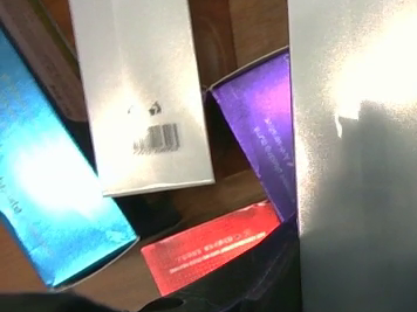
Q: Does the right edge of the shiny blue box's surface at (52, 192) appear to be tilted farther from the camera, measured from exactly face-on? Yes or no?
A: no
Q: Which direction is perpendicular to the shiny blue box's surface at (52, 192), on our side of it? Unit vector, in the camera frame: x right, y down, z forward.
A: (-0.30, 0.05, -0.95)
